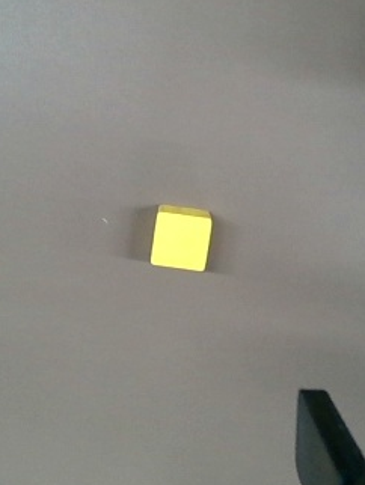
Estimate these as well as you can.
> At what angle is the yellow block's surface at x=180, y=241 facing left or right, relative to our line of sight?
0 deg
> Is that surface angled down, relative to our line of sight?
Yep
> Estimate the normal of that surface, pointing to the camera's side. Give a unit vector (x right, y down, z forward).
x=0.00, y=0.20, z=-0.98
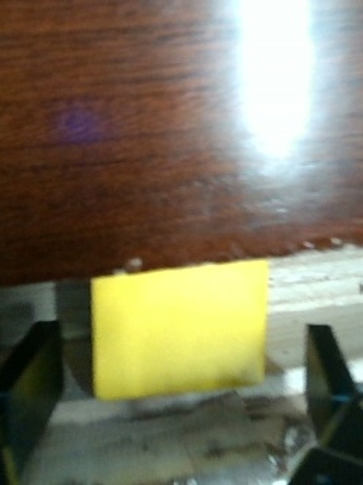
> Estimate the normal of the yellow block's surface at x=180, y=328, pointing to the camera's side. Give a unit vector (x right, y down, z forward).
x=0.14, y=0.36, z=-0.92
